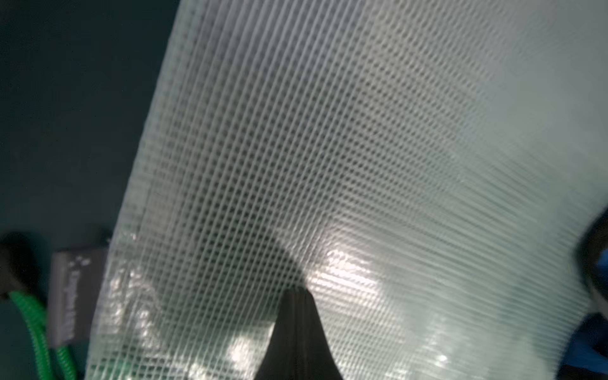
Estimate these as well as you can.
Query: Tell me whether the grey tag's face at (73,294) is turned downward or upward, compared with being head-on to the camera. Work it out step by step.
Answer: Normal (right, down, forward): (0.08, 0.20, -0.98)
Result: Down.
